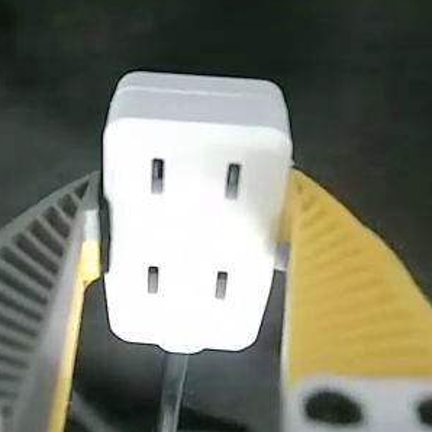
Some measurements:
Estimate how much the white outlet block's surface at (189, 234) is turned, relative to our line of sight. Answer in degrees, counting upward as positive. -38
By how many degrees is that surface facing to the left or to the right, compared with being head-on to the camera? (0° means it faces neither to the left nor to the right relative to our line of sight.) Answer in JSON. {"direction": "left", "degrees": 2}
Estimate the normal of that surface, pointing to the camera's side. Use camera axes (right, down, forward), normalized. (0.01, 0.60, -0.80)
